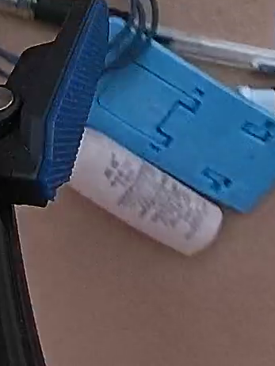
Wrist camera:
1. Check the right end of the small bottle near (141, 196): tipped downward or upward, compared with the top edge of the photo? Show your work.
Ends: right (214, 240); left (70, 146)
Result: downward
